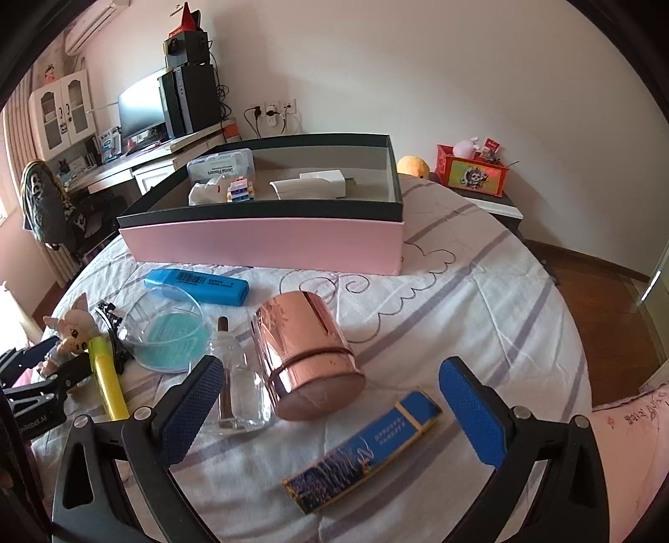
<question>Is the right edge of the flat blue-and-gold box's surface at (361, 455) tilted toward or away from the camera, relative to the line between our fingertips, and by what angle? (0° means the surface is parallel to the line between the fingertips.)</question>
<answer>5 deg toward</answer>
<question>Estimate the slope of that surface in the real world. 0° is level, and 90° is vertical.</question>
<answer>3 deg</answer>
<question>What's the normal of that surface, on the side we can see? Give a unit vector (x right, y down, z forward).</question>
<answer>(-0.06, -0.72, -0.69)</answer>
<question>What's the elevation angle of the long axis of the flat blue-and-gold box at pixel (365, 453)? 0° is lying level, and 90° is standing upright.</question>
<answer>2 deg</answer>
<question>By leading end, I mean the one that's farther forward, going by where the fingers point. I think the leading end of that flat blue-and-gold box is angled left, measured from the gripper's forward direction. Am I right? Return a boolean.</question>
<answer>False</answer>
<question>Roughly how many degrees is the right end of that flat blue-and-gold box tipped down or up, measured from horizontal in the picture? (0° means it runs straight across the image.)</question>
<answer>38 deg up</answer>
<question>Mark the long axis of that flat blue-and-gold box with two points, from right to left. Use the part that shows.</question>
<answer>(429, 395) and (295, 501)</answer>
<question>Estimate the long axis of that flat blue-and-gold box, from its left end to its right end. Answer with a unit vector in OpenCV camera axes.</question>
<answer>(0.78, -0.47, 0.41)</answer>
